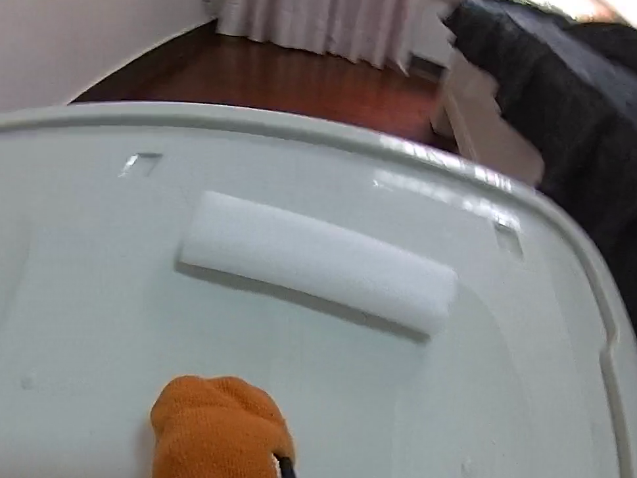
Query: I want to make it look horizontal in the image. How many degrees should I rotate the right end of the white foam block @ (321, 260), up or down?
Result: Turn it 19 degrees up
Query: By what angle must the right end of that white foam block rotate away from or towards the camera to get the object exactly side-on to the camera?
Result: Turn it 2 degrees away from the camera
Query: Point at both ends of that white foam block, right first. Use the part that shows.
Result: (451, 310) and (187, 220)
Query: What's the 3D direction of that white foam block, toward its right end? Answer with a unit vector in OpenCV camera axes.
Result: [0.95, 0.31, -0.06]
